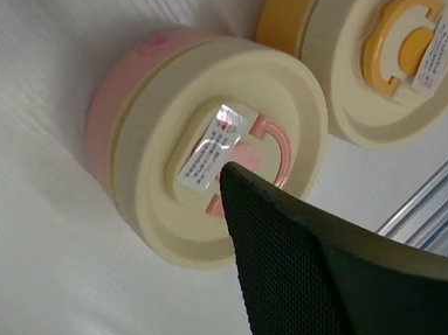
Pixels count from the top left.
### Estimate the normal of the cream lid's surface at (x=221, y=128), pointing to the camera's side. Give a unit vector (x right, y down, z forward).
x=0.61, y=0.40, z=-0.68

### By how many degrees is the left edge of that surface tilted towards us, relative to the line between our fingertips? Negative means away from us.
24

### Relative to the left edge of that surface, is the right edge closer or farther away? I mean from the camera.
farther away

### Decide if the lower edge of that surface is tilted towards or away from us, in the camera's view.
away

